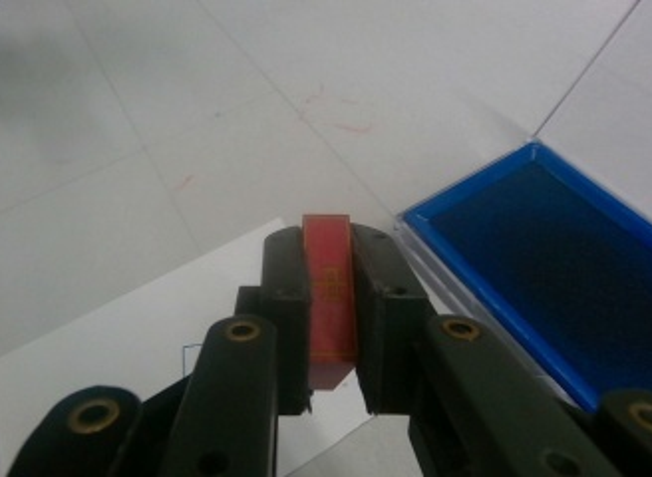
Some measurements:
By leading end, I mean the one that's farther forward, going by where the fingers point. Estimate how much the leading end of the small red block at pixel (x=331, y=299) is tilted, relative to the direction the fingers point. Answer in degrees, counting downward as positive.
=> -41
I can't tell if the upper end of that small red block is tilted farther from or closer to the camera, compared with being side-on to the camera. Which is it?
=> farther
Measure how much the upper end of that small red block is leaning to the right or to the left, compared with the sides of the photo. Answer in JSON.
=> {"direction": "left", "degrees": 4}
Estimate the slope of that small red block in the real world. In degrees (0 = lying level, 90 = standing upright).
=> 1 deg
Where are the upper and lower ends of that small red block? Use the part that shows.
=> (x=325, y=214) and (x=338, y=388)
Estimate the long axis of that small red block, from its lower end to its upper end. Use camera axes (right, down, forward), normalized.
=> (-0.06, -0.85, 0.53)
